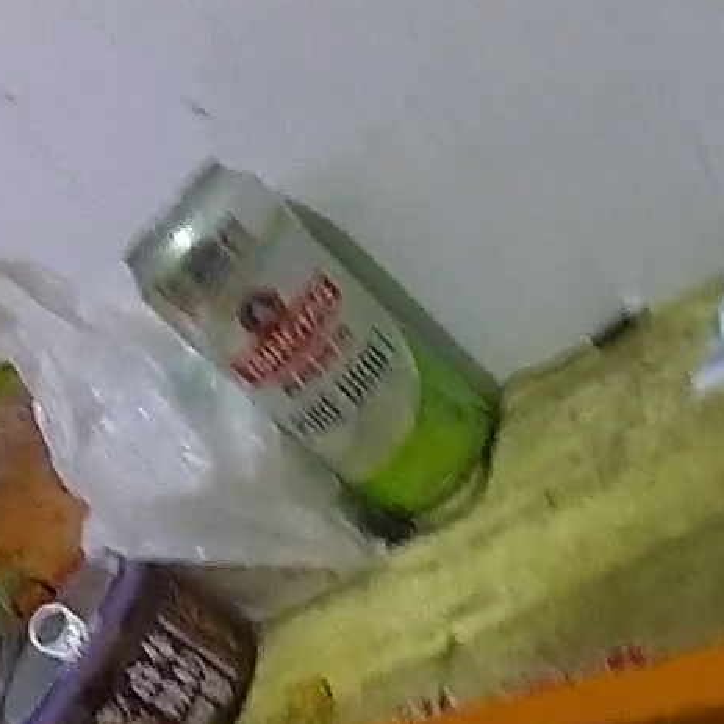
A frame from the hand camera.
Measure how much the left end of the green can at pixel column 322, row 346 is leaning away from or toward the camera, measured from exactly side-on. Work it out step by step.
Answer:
Ends: left column 169, row 202; right column 477, row 490
Axis, right to left (right, down, forward): [-0.70, -0.66, -0.28]
Result: 15 deg toward
